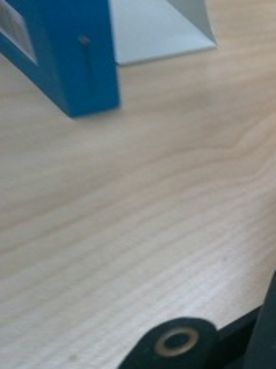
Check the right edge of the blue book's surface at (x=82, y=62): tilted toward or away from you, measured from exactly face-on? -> Away from me.
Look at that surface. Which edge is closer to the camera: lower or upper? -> The upper edge.
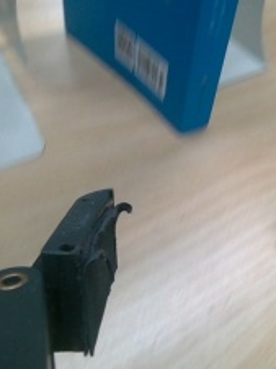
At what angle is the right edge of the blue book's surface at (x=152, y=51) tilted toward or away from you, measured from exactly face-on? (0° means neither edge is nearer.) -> 55 deg toward me.
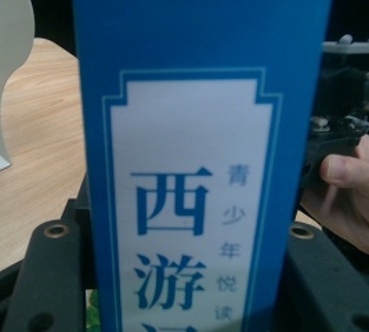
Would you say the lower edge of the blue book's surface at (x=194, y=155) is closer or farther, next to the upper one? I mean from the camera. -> Farther.
